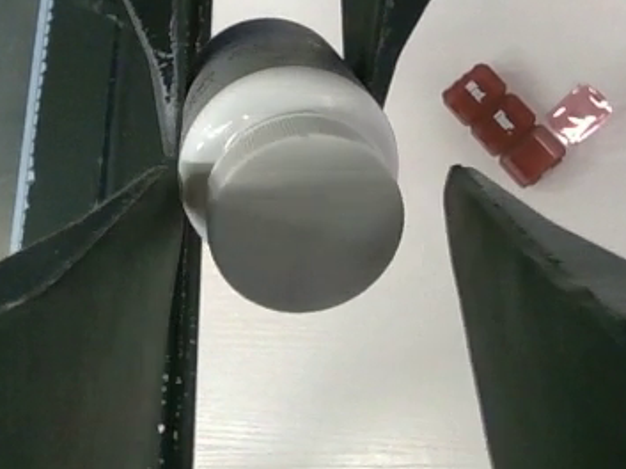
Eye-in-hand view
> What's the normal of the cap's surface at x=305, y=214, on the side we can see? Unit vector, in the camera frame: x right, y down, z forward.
(0.14, 0.45, -0.88)
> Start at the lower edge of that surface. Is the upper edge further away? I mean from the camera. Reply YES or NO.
NO
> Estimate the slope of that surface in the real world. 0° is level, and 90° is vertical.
36 degrees
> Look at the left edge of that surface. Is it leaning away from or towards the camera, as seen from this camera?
Towards
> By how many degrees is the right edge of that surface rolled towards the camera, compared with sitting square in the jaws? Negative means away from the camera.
-9
